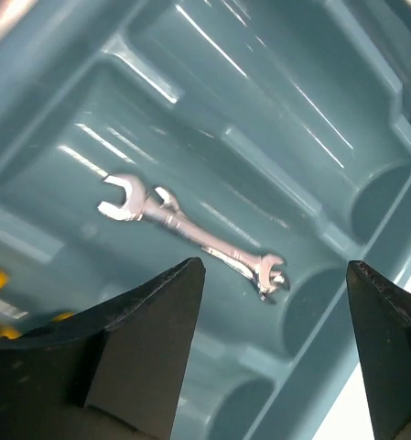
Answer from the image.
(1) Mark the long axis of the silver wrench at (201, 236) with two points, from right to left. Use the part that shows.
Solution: (289, 286) and (103, 180)
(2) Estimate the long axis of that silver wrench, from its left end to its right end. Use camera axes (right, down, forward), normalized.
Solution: [0.82, 0.50, 0.28]
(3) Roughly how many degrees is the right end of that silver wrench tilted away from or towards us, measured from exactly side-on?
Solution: 18° away
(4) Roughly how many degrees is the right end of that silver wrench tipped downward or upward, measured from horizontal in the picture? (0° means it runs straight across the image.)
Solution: 30° down
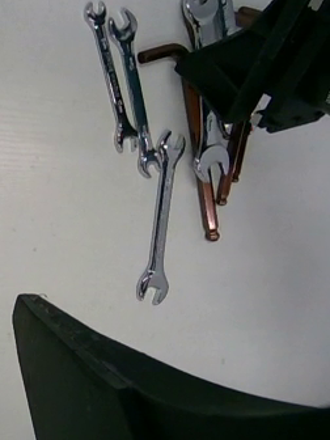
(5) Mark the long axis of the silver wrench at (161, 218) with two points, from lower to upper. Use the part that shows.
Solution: (150, 304) and (172, 130)
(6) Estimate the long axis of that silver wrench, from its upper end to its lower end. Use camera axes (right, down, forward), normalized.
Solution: [-0.11, 0.99, 0.08]
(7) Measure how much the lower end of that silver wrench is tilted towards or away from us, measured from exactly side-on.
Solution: 5° away
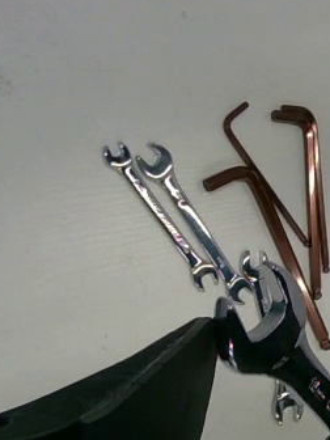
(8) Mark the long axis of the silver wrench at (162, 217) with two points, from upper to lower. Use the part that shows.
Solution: (108, 144) and (211, 284)
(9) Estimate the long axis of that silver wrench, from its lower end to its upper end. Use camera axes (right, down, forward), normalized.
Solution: [-0.57, -0.81, -0.16]
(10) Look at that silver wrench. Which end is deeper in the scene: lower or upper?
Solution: Lower
